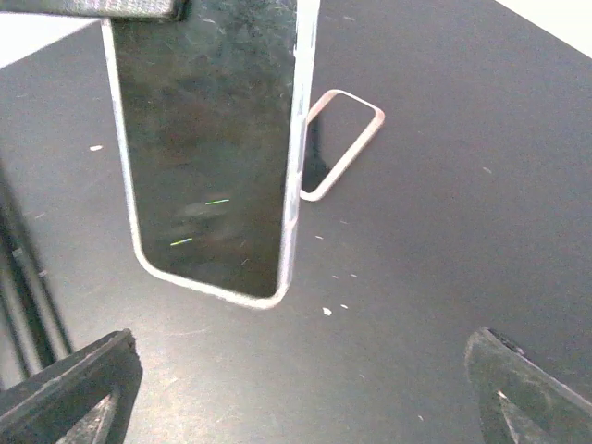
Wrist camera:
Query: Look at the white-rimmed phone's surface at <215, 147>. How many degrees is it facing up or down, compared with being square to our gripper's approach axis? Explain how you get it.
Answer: Normal (right, down, forward): x=-0.27, y=0.35, z=-0.90
Fingers: x=0.01, y=-0.43, z=0.90
Result: 4 degrees up
